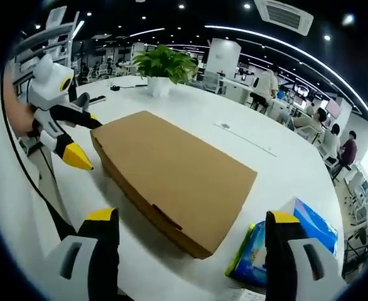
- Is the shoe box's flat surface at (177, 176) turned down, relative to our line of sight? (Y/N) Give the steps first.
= Normal (right, down, forward): x=0.13, y=-0.78, z=-0.61
Result: N
